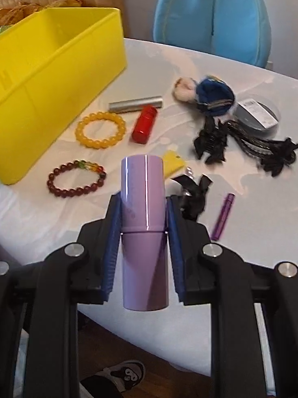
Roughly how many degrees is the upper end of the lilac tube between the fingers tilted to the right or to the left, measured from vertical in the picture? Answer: 0 degrees
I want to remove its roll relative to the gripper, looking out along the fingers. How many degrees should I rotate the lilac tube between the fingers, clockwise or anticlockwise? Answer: 0 degrees
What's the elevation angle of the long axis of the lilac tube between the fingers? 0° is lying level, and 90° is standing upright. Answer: 23 degrees
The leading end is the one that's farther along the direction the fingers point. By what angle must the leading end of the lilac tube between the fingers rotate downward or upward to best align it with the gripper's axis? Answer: Turn it 58 degrees down
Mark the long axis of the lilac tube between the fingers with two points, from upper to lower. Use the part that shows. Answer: 143,154 and 144,310
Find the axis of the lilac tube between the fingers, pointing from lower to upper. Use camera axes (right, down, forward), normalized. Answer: x=-0.01, y=-1.00, z=0.07
